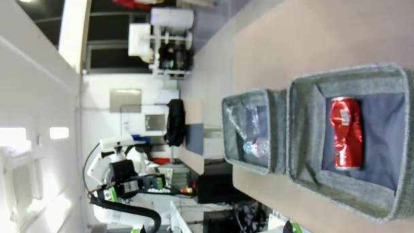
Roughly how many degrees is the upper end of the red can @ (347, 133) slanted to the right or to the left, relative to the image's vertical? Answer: Left by 7°.
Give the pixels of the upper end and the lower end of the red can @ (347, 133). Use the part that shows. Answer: (342, 96) and (351, 169)
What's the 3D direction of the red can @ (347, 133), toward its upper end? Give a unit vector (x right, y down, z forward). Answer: (-0.07, -0.97, 0.22)
